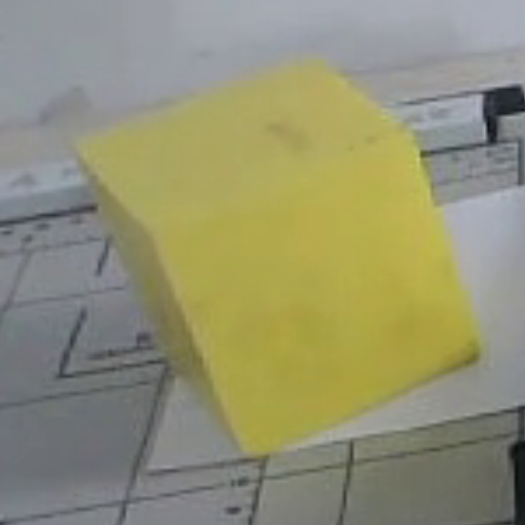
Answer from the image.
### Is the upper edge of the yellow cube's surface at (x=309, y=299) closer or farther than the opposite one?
Closer.

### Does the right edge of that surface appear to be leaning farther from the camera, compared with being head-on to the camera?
Yes.

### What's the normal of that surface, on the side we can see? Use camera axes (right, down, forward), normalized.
(0.32, 0.36, -0.88)

